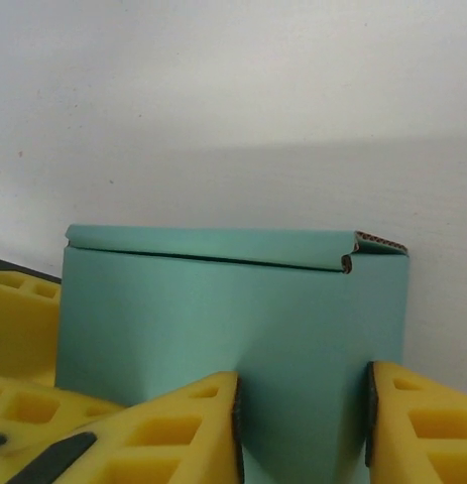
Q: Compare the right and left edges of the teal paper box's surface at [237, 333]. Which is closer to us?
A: The right edge
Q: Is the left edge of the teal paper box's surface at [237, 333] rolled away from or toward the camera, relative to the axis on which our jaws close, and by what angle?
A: Away from the camera by 27 deg
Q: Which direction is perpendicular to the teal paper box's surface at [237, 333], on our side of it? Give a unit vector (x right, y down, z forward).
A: [-0.61, -0.06, -0.79]
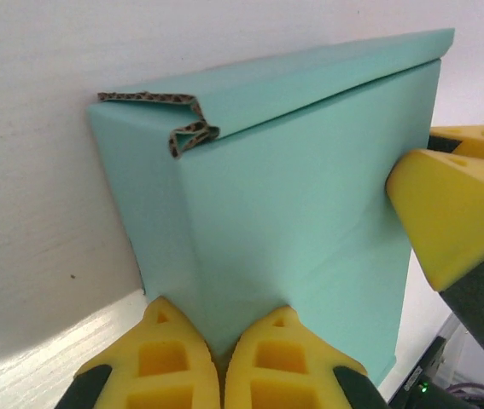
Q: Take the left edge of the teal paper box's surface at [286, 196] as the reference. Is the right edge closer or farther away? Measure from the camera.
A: Farther away
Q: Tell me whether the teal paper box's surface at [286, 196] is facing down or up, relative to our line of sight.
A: Down
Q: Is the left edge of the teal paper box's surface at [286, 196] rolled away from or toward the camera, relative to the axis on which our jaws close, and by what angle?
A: Toward the camera by 37 deg
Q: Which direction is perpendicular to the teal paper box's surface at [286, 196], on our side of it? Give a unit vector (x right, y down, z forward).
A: [0.66, 0.29, -0.69]
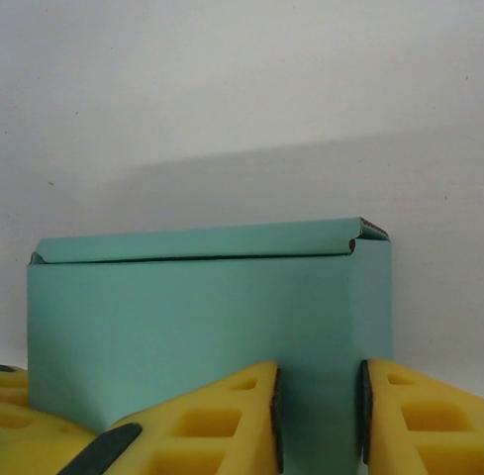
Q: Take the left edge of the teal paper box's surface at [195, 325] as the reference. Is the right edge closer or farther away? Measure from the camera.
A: Closer
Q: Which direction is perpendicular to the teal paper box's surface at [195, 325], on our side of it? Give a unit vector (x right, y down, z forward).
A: [-0.53, -0.05, -0.84]
